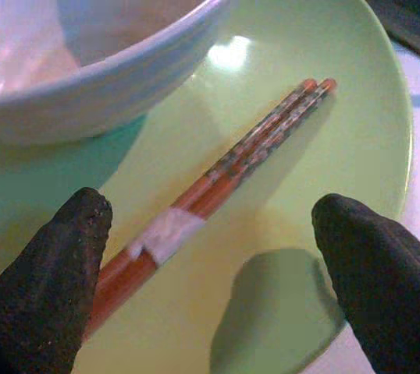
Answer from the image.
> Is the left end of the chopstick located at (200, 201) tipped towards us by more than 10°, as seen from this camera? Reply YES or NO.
YES
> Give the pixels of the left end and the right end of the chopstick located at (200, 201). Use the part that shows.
(73, 326) and (327, 74)
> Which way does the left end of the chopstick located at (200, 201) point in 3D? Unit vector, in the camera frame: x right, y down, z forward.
[-0.66, 0.65, -0.38]
